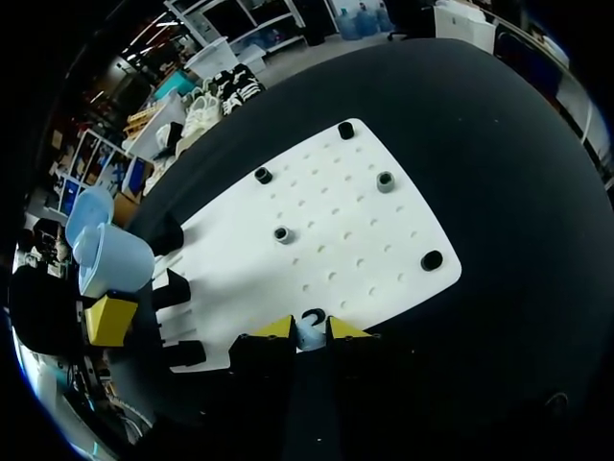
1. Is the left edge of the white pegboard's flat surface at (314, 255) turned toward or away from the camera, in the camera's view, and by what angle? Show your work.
Normal (right, down, forward): x=-0.35, y=-0.30, z=-0.89
Result: away by 19 deg
